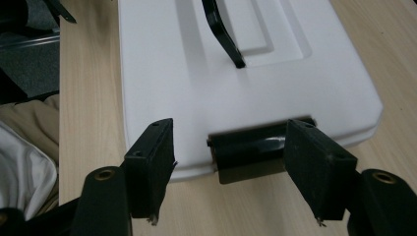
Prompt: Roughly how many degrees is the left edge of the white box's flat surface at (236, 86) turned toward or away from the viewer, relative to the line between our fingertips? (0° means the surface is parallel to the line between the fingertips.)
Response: away by 2 degrees

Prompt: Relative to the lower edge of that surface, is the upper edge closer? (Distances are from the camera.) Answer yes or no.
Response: no

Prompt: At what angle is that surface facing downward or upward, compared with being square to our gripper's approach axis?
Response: up by 39 degrees

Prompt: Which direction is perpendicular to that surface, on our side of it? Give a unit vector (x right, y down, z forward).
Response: (-0.03, -0.38, -0.93)

